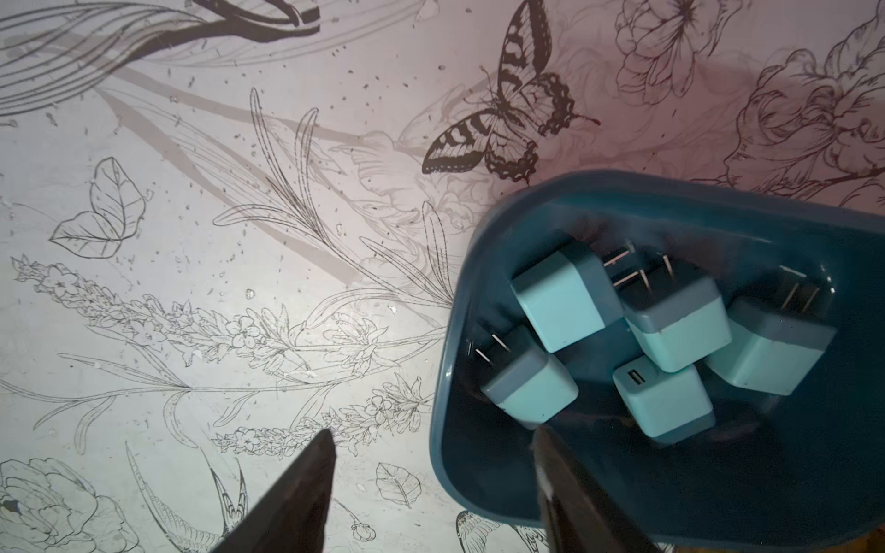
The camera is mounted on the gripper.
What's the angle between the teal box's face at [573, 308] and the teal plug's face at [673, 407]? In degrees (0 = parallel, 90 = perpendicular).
1 degree
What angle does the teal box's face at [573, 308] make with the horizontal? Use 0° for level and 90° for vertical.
2 degrees
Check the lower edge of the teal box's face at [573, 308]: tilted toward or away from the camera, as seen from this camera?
Away
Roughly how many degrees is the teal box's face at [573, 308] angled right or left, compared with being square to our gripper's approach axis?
1 degree left
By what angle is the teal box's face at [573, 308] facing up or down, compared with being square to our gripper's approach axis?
6 degrees up
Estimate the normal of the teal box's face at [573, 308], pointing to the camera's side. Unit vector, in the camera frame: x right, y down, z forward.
x=-0.01, y=0.37, z=-0.93
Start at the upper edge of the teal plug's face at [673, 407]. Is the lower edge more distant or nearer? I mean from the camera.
More distant
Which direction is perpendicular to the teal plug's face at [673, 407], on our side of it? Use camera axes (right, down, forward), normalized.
x=-0.01, y=0.35, z=-0.94
